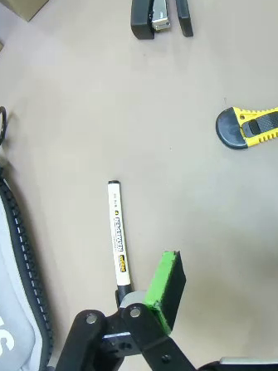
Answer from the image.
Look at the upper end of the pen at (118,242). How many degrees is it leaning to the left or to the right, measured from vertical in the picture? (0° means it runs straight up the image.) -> To the left by 6°.
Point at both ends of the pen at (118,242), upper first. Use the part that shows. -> (114,180) and (126,305)
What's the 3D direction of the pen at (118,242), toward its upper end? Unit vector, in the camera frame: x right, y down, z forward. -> [-0.05, -0.99, 0.12]
